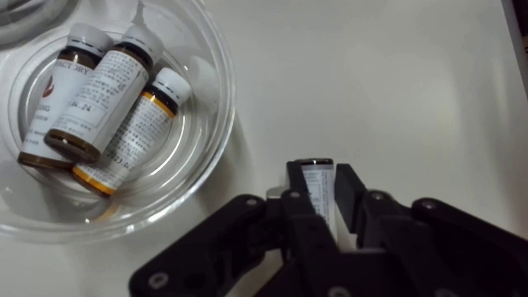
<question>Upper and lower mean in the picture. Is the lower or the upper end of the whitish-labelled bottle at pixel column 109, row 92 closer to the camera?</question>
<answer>lower</answer>
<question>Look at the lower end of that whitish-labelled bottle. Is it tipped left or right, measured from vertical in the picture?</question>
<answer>left</answer>
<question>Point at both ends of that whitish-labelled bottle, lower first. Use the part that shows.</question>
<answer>column 67, row 158 and column 150, row 30</answer>
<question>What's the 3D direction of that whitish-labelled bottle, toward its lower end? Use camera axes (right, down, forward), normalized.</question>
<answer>[-0.28, 0.85, -0.45]</answer>
